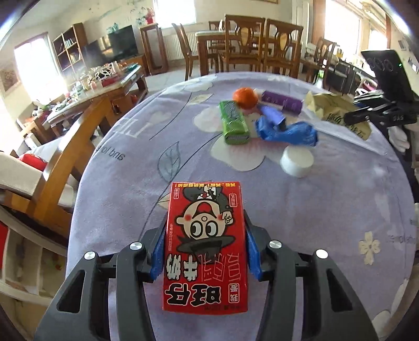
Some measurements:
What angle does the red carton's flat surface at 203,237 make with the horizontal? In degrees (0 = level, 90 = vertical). 3°
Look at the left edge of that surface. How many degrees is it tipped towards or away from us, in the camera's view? 3° away
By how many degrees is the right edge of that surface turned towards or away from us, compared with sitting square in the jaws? 4° towards
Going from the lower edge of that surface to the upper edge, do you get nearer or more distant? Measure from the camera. more distant
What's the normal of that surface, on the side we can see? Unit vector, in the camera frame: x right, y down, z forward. [-0.03, -0.58, -0.81]
